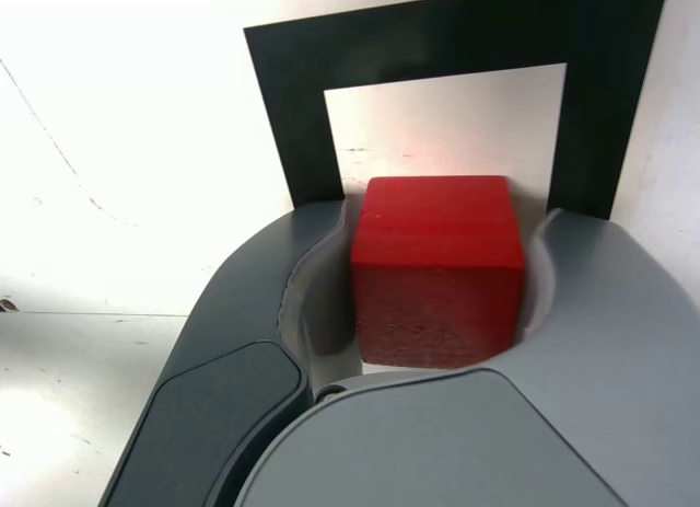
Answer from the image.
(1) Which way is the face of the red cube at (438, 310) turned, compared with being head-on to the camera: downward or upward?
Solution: downward
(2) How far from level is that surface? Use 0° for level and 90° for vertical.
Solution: 3 deg
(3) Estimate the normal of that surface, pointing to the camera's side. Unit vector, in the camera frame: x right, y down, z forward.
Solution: [-0.19, 0.60, -0.78]
